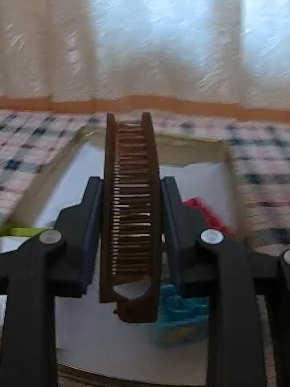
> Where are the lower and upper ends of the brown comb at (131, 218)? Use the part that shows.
(129, 322) and (133, 112)
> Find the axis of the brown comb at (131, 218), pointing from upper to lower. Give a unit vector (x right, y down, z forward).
(0.01, 0.88, -0.47)
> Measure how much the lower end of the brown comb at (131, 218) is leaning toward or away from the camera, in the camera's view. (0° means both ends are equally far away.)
Toward by 27 deg
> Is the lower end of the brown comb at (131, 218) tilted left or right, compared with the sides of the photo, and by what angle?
Left by 1 deg
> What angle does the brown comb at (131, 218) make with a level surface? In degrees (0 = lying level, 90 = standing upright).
22 deg
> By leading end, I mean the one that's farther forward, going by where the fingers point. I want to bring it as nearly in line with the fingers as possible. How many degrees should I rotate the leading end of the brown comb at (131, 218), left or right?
Turn it left by 1 deg
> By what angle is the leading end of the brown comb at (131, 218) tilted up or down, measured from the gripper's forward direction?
Up by 30 deg
